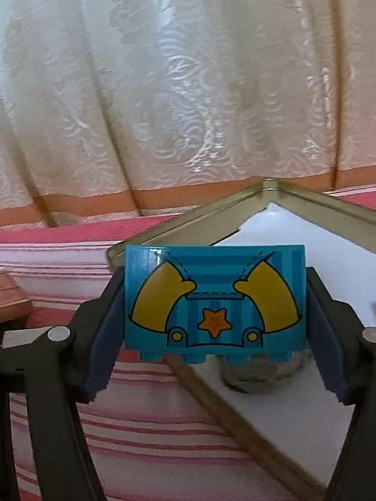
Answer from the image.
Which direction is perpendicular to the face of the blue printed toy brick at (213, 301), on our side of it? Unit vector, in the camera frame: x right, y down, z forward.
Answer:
x=-0.06, y=-0.12, z=-0.99
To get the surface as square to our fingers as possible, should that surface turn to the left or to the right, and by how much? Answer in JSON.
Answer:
{"turn": "left", "degrees": 1}
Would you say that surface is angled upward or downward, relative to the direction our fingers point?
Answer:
Up.
